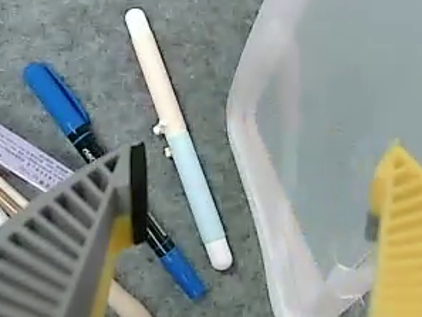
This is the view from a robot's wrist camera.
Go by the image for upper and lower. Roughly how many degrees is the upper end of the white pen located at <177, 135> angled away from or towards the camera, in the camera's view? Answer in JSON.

{"direction": "away", "degrees": 5}

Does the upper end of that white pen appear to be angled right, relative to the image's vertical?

no

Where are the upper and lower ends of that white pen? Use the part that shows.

<133, 8> and <225, 269>

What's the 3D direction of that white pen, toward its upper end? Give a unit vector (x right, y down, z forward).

(-0.34, -0.94, 0.04)

